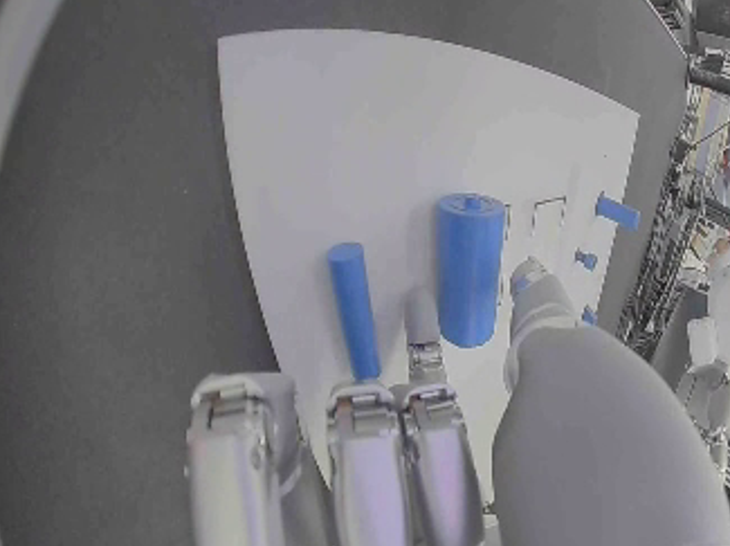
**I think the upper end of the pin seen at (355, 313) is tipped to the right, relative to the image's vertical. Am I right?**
No

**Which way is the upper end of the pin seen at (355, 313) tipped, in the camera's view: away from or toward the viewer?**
Toward

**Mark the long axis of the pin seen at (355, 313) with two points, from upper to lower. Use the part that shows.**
(342, 243) and (370, 382)

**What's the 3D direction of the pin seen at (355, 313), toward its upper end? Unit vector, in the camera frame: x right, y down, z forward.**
[-0.17, -0.88, -0.44]

